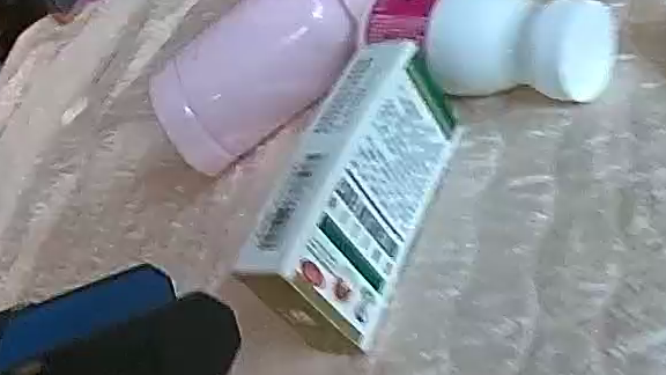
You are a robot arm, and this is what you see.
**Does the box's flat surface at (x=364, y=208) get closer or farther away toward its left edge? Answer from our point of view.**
Closer

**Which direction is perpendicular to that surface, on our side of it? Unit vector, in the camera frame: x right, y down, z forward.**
x=0.73, y=-0.01, z=-0.68

